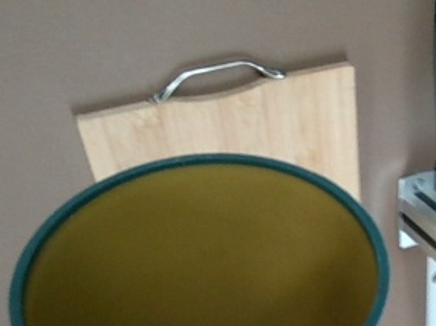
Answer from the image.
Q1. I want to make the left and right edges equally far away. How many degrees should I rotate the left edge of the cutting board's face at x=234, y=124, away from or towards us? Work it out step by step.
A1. Normal (right, down, forward): (0.21, 0.30, -0.93)
Result: turn it away from us by 14 degrees

